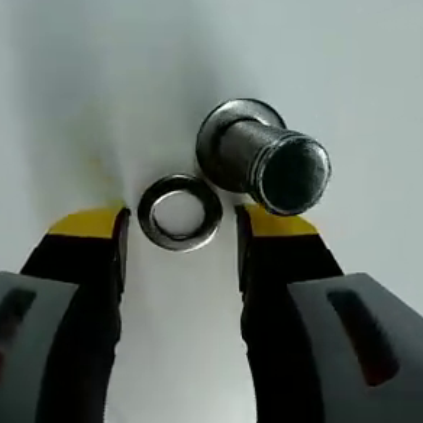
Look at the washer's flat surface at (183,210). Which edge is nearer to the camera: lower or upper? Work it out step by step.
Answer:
Normal (right, down, forward): x=0.17, y=0.32, z=-0.93
Result: The upper edge.
